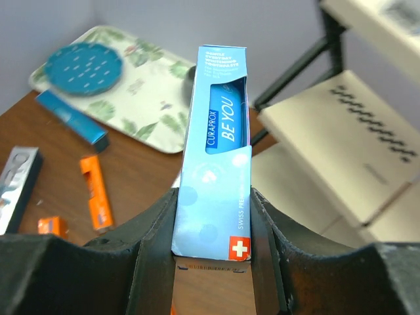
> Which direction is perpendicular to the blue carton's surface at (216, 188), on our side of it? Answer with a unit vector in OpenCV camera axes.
[0.02, -0.56, -0.83]
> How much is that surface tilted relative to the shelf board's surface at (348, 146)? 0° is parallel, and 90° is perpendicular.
9°.
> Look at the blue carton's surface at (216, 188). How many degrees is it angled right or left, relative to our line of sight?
Right by 2°.
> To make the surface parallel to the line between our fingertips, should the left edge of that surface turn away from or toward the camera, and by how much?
Turn it away from the camera by 2°.
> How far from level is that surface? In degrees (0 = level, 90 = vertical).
9°.
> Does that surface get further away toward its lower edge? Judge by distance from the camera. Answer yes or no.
No.
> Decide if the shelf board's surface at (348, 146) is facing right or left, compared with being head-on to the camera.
Right.
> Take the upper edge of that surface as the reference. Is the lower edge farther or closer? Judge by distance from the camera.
Closer.
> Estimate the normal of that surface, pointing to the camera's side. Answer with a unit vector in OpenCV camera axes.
[0.16, -0.51, -0.85]
